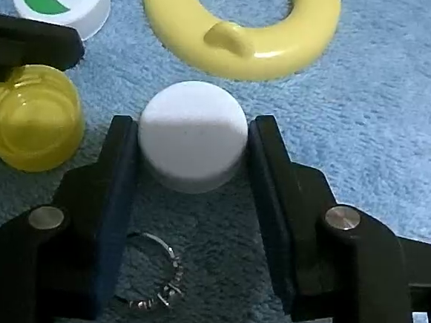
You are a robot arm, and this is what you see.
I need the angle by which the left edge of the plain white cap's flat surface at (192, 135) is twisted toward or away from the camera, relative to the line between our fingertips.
Away by 1°.

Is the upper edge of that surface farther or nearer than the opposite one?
Farther.

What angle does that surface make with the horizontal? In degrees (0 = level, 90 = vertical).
4°.

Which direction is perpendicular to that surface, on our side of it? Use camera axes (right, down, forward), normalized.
(0.03, -0.27, -0.96)

